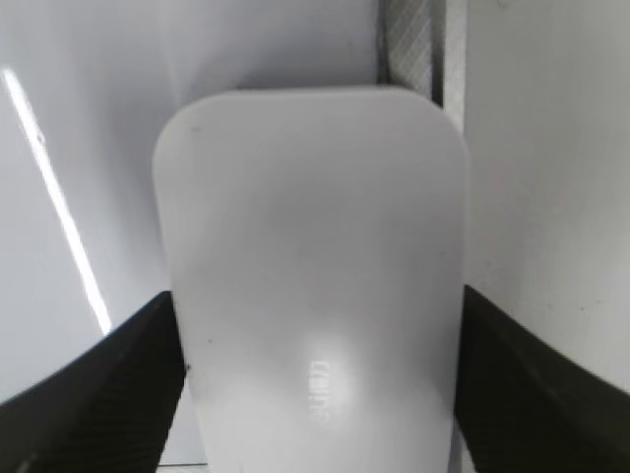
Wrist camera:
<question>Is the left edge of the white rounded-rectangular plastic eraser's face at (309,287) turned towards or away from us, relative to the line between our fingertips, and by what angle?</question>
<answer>away by 3°</answer>
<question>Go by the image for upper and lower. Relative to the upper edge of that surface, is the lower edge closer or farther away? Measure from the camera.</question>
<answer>farther away</answer>
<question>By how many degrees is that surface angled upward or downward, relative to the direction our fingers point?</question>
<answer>up by 5°</answer>
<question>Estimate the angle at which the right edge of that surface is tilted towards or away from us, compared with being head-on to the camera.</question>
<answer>towards by 2°</answer>
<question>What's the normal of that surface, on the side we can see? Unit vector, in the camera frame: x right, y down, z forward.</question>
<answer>[-0.02, 0.37, -0.93]</answer>
